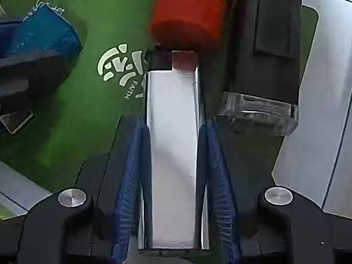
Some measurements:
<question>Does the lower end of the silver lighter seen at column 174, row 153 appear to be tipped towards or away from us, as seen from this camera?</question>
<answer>towards us</answer>
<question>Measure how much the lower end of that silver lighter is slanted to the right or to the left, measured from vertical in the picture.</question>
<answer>1 degree to the right</answer>
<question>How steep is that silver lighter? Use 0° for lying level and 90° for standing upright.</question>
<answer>0 degrees</answer>
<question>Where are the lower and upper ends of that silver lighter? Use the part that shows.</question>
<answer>column 176, row 255 and column 172, row 50</answer>
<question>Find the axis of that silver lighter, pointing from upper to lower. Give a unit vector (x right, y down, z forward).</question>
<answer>[0.02, 0.94, -0.33]</answer>
